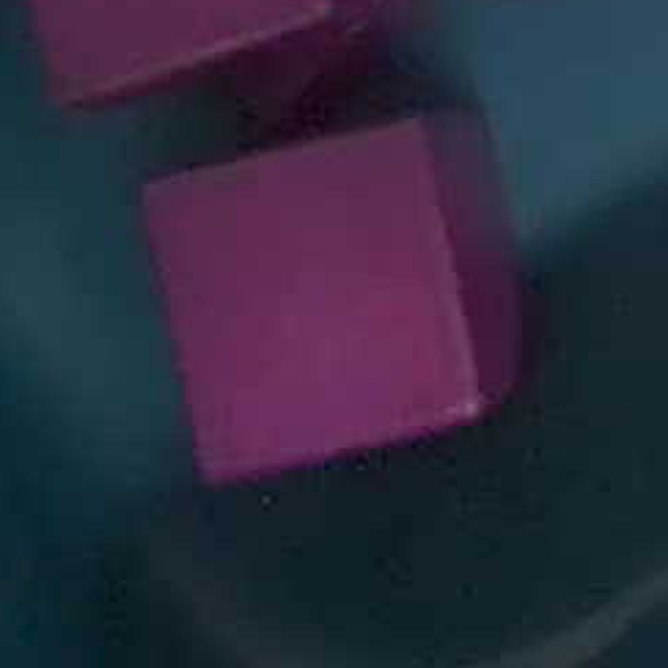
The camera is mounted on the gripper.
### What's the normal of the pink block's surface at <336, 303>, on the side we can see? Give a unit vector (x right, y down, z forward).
x=-0.22, y=0.21, z=-0.95

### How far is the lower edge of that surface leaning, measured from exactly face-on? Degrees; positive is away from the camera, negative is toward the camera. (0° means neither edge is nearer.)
12

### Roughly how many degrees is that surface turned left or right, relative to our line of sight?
13 deg left

